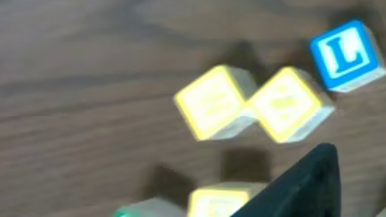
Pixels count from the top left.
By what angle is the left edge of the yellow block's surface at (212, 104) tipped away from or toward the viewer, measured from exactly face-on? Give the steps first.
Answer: Normal (right, down, forward): (-0.51, -0.04, -0.86)
Result: Away from the viewer by 29°.
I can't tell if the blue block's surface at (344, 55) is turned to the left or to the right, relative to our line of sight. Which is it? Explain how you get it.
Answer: Normal (right, down, forward): (-0.53, -0.05, -0.85)
Result: To the left.
